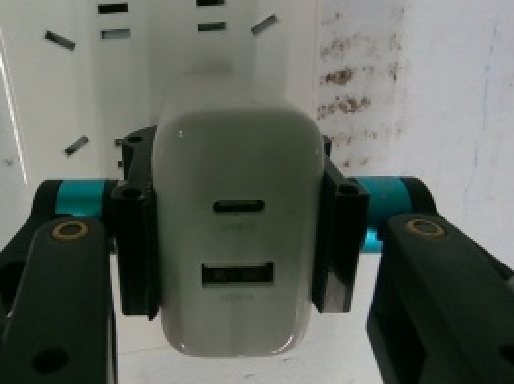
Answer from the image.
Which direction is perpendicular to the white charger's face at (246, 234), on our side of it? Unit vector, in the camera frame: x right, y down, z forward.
[0.20, 0.34, -0.92]

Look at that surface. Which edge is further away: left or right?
The right edge

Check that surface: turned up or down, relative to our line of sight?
Down

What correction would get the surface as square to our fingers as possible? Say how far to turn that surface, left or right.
Turn it 2° left

